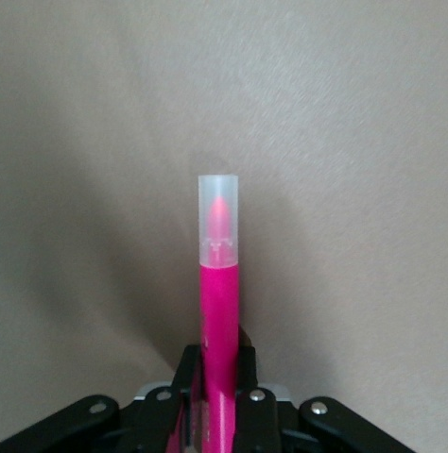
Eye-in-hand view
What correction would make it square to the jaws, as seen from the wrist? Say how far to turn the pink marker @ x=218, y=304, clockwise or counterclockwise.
0 degrees
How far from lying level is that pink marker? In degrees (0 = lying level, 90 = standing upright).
2 degrees
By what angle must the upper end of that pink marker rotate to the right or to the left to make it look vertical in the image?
turn it to the right by 1 degree
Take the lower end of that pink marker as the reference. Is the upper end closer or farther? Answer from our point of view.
closer
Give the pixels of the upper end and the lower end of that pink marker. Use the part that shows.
x=215, y=175 and x=222, y=452
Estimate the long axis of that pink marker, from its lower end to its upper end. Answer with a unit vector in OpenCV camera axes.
x=-0.02, y=-1.00, z=-0.07
